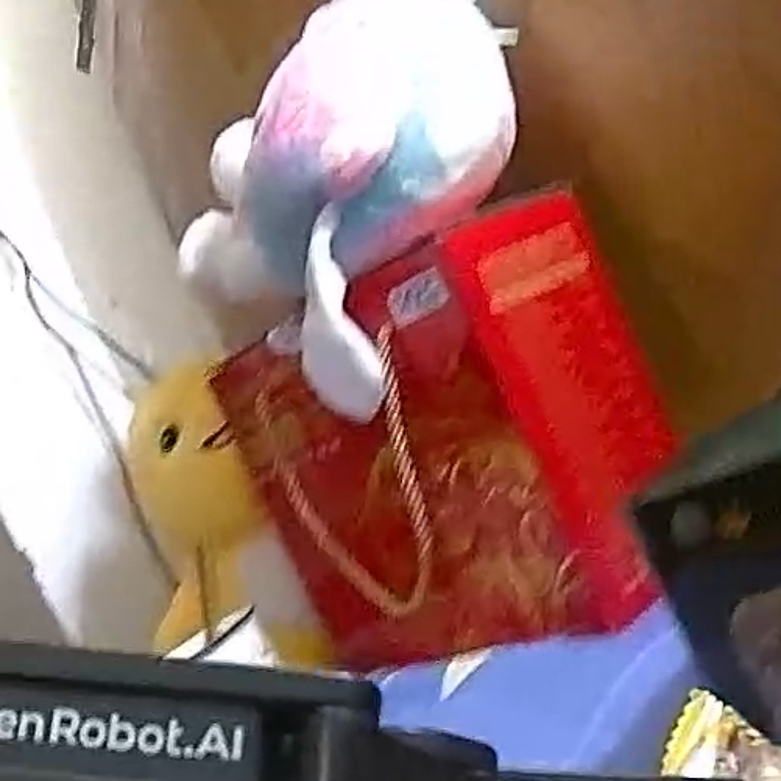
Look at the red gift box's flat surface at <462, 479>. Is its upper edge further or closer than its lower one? Closer
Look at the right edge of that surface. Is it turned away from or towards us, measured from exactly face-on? Towards
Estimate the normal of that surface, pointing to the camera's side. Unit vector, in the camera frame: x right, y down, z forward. [-0.65, 0.33, -0.69]
